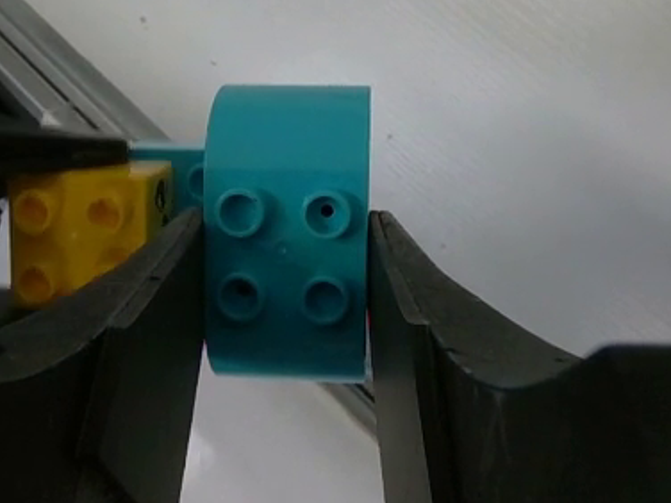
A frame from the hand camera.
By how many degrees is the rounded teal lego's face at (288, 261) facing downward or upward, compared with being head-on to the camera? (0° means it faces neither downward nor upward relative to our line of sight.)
Down by 17°
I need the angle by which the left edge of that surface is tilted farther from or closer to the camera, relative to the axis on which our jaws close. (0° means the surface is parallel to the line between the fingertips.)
Farther by 4°
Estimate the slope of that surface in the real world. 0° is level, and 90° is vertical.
24°
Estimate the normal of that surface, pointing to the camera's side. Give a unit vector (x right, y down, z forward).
[-0.05, 0.27, -0.96]
